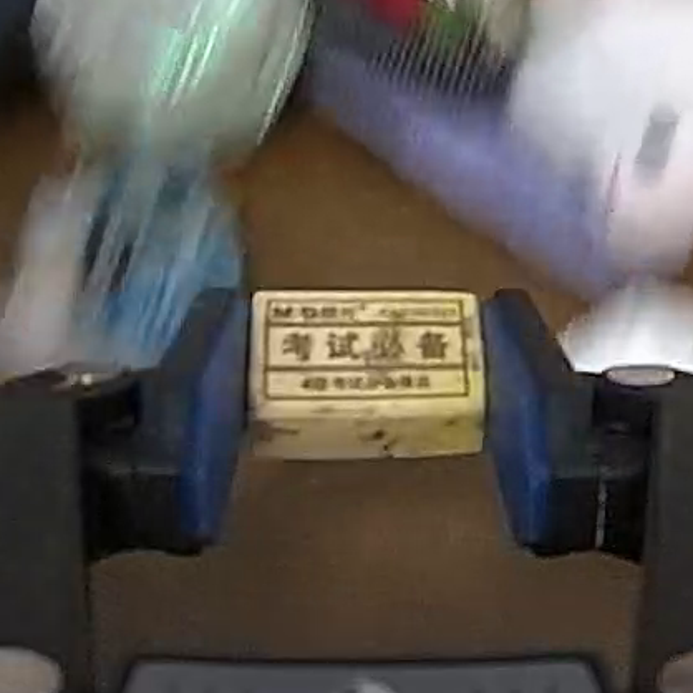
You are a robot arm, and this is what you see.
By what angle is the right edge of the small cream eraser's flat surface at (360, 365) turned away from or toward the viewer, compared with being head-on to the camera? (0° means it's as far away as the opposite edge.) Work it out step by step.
Normal (right, down, forward): [0.03, -0.63, -0.78]
Result: away from the viewer by 2°

